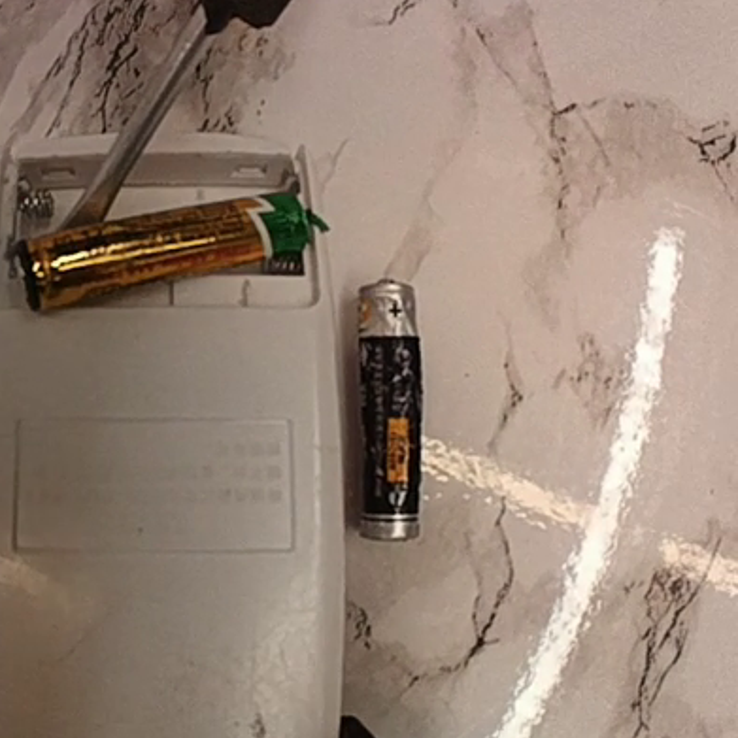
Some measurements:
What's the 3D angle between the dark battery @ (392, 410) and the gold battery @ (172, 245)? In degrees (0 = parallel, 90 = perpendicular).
75 degrees
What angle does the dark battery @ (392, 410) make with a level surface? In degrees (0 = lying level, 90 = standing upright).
1 degree
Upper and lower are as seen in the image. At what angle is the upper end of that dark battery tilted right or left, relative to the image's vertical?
left by 1 degree
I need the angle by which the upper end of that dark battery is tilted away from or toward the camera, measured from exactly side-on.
away from the camera by 5 degrees
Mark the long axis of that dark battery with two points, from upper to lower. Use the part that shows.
(386, 280) and (390, 540)
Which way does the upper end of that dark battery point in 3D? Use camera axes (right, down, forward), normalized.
(-0.02, -0.99, 0.15)
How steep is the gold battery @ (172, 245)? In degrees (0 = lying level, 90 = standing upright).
21 degrees
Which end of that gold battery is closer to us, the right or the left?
the left end
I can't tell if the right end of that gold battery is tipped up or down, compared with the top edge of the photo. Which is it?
up
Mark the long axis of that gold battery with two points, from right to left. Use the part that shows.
(323, 218) and (22, 279)
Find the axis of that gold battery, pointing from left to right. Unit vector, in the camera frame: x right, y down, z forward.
(0.88, -0.21, 0.43)
